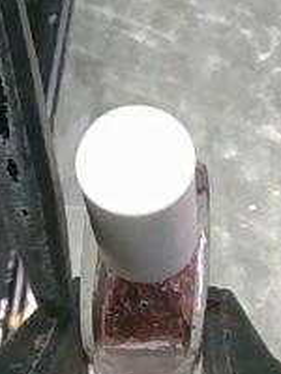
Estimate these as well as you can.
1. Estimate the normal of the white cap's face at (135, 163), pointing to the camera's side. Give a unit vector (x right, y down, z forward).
x=-0.04, y=-0.43, z=-0.90
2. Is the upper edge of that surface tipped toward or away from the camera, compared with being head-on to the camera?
away
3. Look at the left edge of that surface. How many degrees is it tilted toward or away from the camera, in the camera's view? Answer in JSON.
{"direction": "away", "degrees": 3}
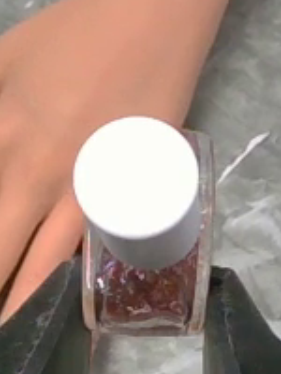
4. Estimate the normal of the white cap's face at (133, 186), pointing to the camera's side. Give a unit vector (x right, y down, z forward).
x=-0.05, y=-0.21, z=-0.98
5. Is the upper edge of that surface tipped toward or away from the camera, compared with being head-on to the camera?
away
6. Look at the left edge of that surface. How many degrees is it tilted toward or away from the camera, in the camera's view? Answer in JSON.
{"direction": "away", "degrees": 3}
